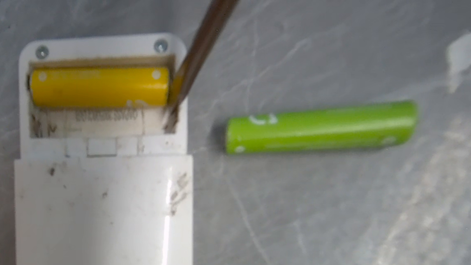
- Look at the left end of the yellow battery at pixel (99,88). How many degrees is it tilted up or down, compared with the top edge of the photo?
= 2° down
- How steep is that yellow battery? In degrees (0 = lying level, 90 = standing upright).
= 15°
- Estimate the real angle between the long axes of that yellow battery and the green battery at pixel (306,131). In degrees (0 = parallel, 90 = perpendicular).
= 13°
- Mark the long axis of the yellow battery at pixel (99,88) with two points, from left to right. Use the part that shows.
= (30,90) and (169,85)
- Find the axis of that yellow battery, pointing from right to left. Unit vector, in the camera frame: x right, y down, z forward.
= x=-0.95, y=-0.05, z=-0.32
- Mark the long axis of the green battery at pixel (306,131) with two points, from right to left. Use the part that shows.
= (416,122) and (225,136)
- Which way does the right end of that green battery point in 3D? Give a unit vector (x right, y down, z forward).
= x=0.99, y=0.00, z=0.11
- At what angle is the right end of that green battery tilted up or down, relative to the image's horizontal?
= 4° up
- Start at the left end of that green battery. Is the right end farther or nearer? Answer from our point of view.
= farther
